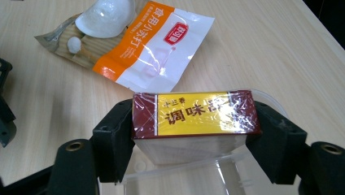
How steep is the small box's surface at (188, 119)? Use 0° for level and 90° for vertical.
3°

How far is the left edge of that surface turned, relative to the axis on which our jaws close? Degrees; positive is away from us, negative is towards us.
-1

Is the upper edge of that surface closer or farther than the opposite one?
farther

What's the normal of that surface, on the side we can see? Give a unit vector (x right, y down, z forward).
x=0.02, y=-0.43, z=-0.90

